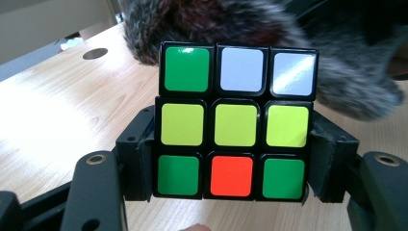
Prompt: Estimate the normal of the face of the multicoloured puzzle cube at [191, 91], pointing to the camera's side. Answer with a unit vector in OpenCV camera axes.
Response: (-0.02, 0.20, -0.98)

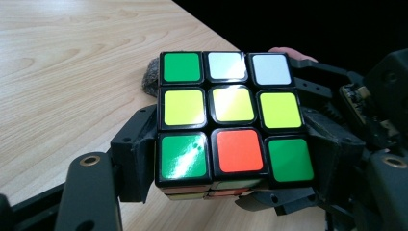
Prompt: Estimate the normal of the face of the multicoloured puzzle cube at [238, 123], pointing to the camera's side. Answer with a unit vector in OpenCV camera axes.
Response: (0.06, -0.39, -0.92)

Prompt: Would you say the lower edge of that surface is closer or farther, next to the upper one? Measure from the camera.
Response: Closer

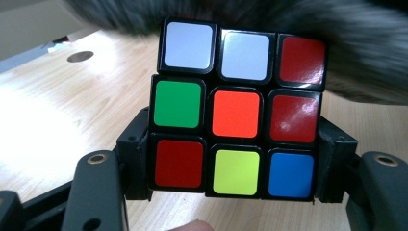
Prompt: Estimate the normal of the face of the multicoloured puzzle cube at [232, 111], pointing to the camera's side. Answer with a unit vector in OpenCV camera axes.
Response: (-0.01, 0.07, -1.00)

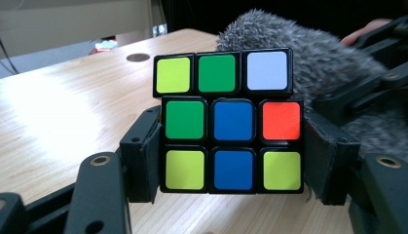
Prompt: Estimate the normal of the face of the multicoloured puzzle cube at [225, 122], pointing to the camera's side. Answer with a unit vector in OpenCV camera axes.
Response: (-0.12, -0.08, -0.99)

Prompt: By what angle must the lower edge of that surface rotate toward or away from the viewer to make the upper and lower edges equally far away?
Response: Turn it 3° away from the viewer

